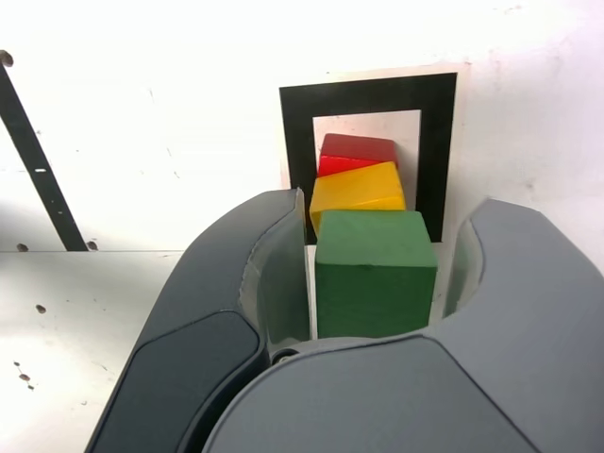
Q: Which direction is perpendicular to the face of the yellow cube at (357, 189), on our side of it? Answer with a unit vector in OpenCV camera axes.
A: [-0.25, -0.83, -0.49]
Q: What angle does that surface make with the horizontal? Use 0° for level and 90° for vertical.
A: 87°
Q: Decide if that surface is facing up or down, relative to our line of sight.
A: Up
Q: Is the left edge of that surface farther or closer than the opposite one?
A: Farther
